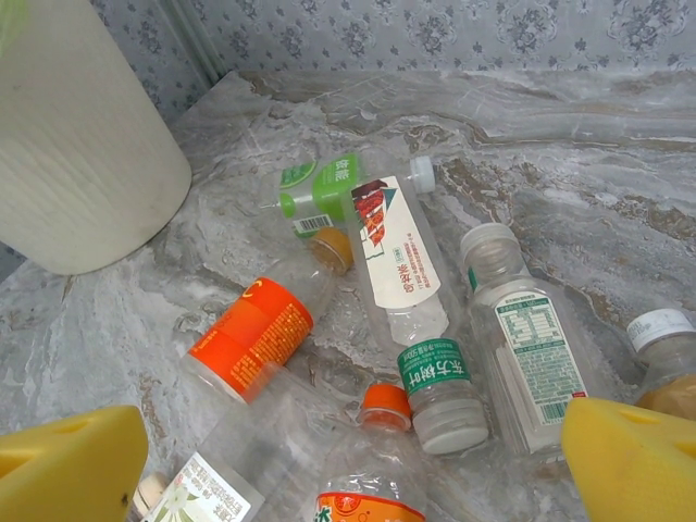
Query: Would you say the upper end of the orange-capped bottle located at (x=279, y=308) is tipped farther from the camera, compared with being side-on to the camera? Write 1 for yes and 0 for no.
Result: 1
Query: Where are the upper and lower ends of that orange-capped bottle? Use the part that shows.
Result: (x=347, y=237) and (x=205, y=385)
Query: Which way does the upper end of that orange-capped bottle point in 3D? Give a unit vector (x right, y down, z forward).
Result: (0.55, -0.60, 0.58)
